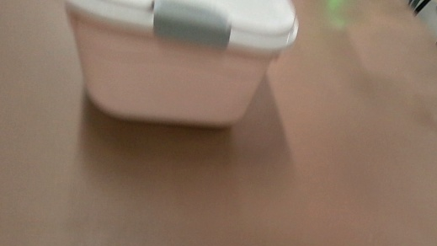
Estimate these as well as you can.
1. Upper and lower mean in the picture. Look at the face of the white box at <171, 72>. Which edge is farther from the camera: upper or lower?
the lower edge
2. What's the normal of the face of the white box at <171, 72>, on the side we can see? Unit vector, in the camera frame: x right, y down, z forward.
x=0.05, y=0.84, z=-0.54
